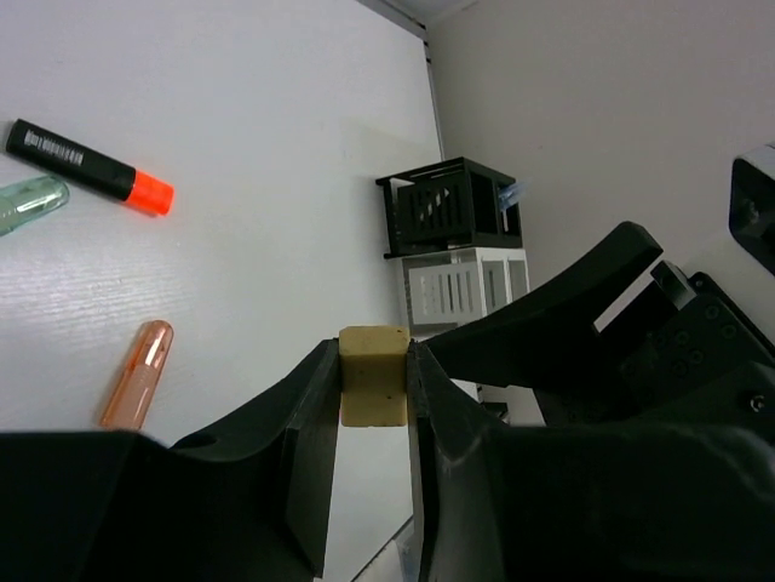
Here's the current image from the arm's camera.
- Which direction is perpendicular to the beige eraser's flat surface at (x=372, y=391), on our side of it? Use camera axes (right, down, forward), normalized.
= [0.12, 0.48, -0.87]
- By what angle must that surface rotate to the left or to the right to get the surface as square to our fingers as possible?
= turn it left by 8 degrees
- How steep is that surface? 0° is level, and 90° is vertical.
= 57 degrees
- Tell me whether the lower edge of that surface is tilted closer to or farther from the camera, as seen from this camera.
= farther
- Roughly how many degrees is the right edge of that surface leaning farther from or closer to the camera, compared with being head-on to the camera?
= farther by 7 degrees
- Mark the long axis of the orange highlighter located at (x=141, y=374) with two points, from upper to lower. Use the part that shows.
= (x=162, y=321) and (x=117, y=430)
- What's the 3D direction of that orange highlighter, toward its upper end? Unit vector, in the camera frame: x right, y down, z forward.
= [0.15, -0.87, 0.47]
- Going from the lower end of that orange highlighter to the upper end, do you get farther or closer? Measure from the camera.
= farther
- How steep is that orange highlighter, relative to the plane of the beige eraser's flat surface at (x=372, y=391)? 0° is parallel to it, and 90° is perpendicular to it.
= 54 degrees
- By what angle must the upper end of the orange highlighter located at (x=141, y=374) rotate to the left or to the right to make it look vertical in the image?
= turn it left by 22 degrees
